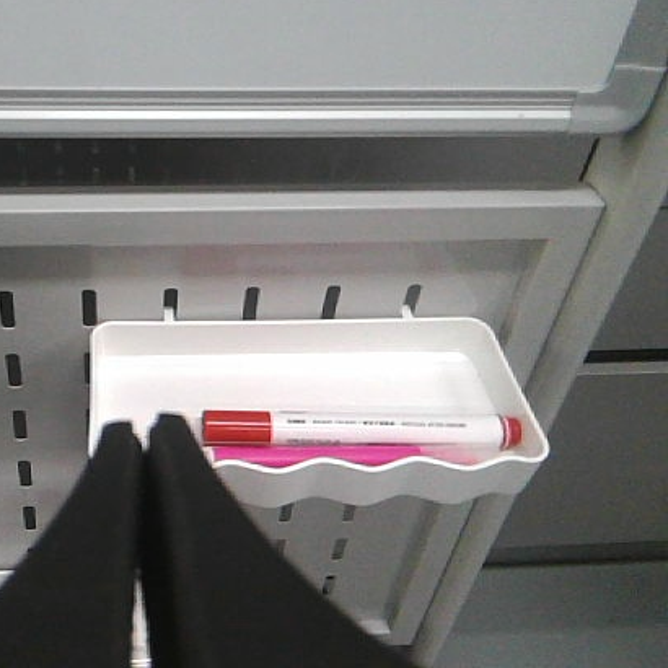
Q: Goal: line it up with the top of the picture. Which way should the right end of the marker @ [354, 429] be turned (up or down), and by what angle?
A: turn it 1 degree up
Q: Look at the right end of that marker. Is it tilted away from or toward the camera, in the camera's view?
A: away from the camera
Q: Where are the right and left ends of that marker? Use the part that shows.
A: [522, 431] and [202, 427]
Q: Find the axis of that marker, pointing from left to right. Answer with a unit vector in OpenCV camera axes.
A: x=0.97, y=0.00, z=0.25
